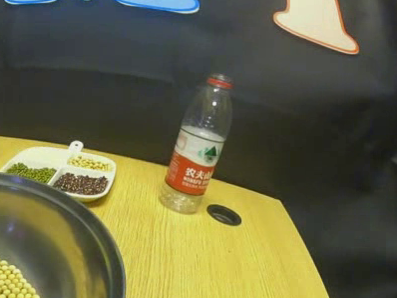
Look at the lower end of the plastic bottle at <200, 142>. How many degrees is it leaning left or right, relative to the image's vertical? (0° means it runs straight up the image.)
Left by 18 degrees
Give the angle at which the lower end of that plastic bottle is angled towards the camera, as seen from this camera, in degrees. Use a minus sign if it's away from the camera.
-4
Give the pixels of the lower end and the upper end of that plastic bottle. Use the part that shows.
<175, 211> and <220, 74>
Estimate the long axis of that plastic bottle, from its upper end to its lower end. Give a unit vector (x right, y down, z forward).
x=-0.31, y=0.95, z=0.10
